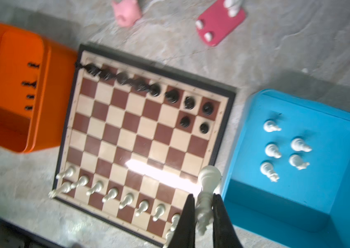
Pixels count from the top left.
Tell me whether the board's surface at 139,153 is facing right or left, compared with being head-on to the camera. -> left
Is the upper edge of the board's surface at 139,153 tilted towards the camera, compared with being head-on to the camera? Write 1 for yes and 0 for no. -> 1
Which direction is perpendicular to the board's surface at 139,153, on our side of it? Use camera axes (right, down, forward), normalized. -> (-0.31, 0.08, -0.95)
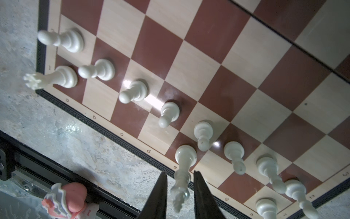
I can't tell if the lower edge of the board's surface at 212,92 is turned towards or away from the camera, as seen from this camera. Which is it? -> away
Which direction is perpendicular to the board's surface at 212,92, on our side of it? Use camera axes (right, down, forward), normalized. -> (-0.20, 0.35, -0.92)
